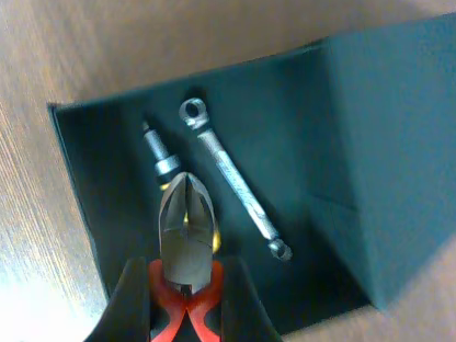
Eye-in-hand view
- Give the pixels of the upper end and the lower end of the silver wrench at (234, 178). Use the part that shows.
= (184, 101) and (286, 260)
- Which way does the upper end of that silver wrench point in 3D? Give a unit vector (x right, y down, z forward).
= (-0.52, -0.81, -0.27)
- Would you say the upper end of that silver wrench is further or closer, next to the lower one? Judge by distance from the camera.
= closer
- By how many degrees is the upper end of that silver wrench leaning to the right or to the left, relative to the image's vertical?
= left by 33°
